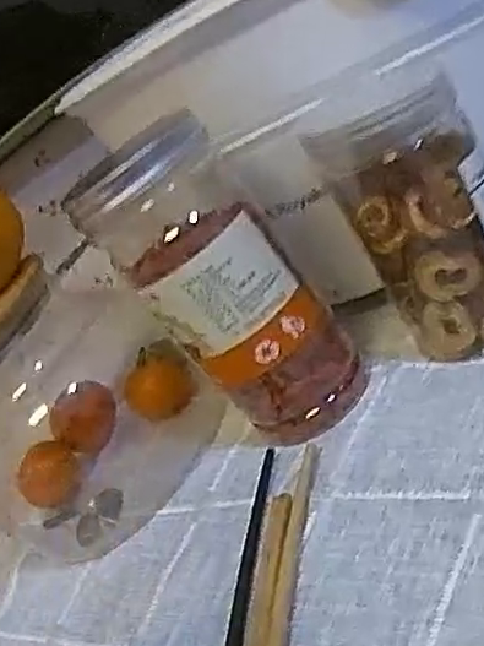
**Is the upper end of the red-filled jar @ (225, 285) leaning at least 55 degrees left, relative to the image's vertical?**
No.

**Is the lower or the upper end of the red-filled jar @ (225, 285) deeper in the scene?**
The lower end.

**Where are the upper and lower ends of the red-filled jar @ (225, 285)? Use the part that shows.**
(117, 150) and (334, 425)

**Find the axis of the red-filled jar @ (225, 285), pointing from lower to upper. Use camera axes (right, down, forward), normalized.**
(-0.58, -0.74, -0.35)

